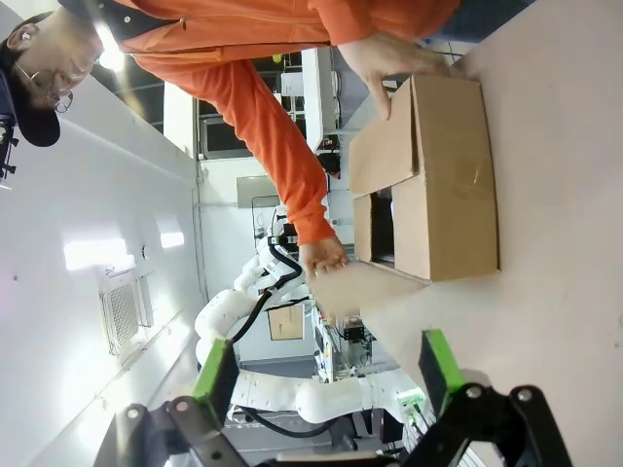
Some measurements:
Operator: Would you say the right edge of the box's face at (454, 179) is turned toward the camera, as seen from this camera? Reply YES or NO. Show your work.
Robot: Normal (right, down, forward): x=0.18, y=0.00, z=-0.98
Result: NO
